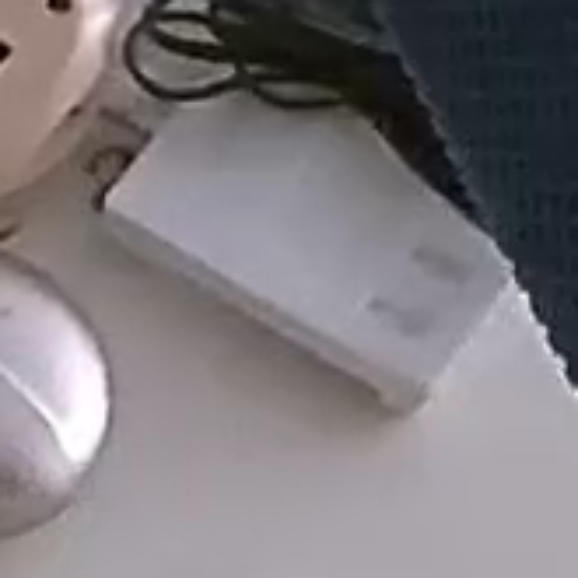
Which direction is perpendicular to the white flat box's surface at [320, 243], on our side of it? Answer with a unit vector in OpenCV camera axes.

[0.19, -0.36, -0.91]

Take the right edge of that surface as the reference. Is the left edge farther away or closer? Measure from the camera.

Closer.

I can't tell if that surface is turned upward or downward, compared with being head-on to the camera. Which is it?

Upward.

